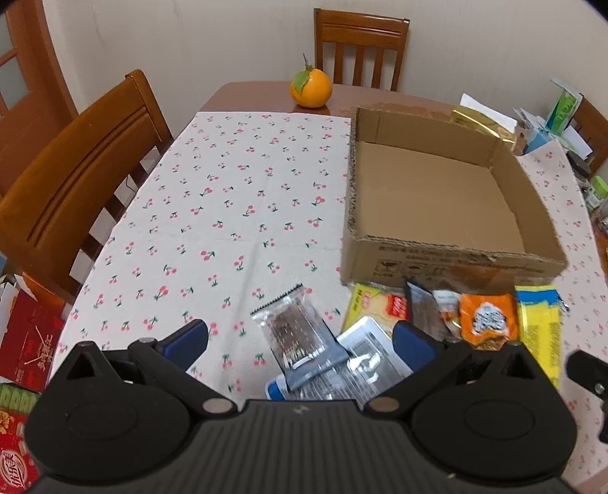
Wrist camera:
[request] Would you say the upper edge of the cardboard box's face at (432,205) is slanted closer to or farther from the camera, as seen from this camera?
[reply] Farther.
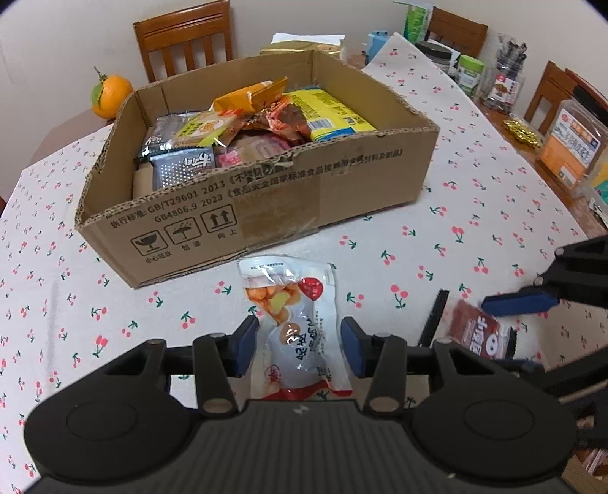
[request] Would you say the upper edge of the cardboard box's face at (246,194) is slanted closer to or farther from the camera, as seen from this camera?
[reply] Closer.
